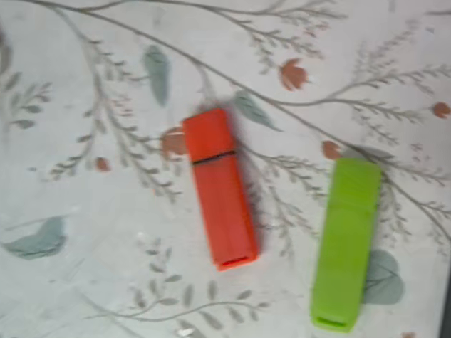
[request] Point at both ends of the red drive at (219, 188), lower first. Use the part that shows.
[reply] (237, 266) and (202, 110)
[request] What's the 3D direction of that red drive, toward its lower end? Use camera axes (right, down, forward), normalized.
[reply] [0.24, 0.97, -0.07]
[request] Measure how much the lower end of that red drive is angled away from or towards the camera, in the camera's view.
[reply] 2° towards
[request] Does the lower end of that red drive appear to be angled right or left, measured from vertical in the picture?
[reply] right
